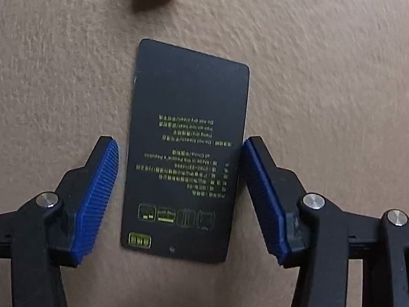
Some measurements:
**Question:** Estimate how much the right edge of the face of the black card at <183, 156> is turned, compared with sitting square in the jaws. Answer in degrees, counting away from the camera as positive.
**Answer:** -4

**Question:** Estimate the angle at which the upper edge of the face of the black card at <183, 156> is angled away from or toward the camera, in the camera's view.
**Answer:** toward the camera by 9 deg

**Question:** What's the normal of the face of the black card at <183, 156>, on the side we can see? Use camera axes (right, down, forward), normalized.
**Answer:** x=0.03, y=0.15, z=-0.99

